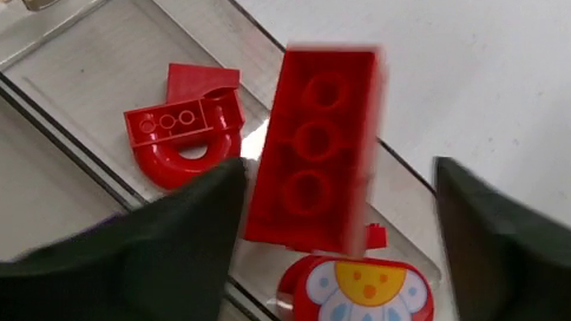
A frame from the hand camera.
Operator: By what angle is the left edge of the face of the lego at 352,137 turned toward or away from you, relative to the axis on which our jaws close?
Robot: Away by 11°.
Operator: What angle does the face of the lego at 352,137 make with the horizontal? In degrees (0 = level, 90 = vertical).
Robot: 33°.
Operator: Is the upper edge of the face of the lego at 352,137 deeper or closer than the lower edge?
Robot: Deeper.
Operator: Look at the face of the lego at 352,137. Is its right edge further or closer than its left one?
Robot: Closer.
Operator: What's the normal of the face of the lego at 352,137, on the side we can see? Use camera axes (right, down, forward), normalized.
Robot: x=-0.34, y=-0.18, z=-0.92
